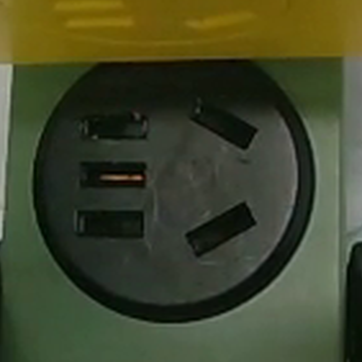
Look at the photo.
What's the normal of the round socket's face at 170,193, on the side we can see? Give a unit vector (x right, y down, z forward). x=-0.10, y=-0.16, z=-0.98
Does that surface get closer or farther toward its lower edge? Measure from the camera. Closer.
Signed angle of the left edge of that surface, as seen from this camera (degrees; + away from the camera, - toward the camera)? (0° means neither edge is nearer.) 7
